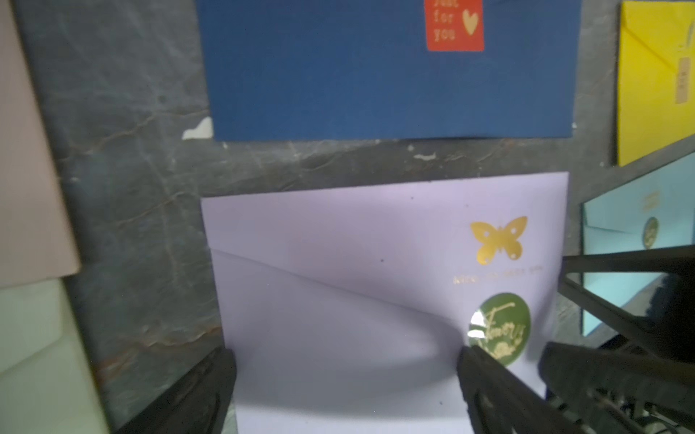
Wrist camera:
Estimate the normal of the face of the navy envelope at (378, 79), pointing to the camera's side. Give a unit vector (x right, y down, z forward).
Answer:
(0.39, 0.15, -0.91)
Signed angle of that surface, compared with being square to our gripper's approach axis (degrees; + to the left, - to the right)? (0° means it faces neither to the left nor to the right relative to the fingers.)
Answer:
-23
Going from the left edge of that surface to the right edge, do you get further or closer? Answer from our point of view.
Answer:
Further
